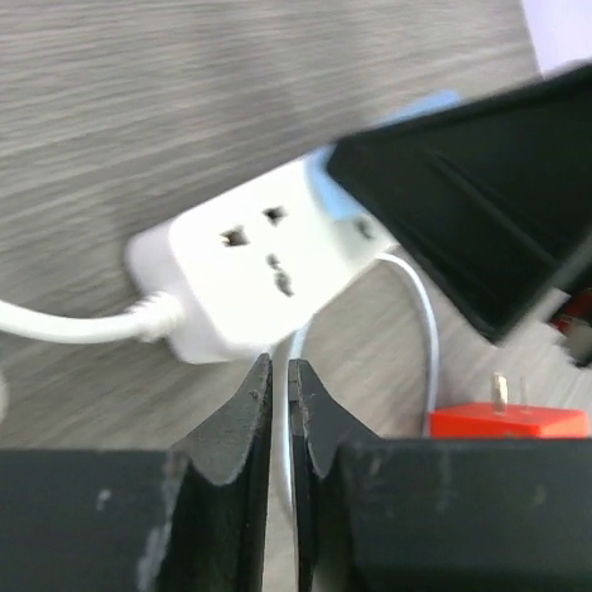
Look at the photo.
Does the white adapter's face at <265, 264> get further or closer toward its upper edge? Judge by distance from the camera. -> Further.
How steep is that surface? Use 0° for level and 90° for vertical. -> 2°.
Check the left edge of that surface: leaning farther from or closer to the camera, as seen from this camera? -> Closer.
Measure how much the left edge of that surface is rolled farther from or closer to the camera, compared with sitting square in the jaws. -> 40° closer.
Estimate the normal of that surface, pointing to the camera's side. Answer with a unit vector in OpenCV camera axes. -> [0.65, -0.14, -0.74]
